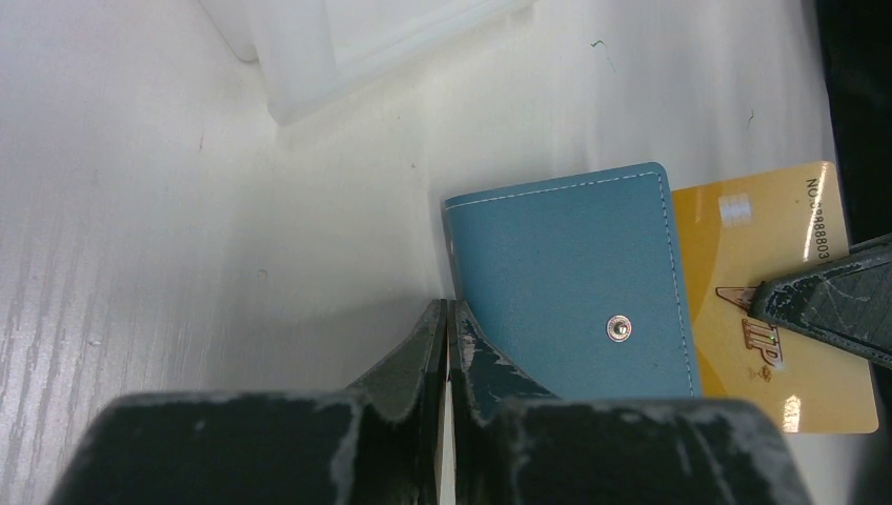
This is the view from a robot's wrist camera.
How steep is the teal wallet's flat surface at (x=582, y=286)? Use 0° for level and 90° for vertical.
29°

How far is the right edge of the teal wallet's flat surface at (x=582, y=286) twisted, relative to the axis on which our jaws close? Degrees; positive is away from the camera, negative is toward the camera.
2

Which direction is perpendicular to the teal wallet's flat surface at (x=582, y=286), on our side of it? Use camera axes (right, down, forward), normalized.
x=0.03, y=-0.05, z=-1.00

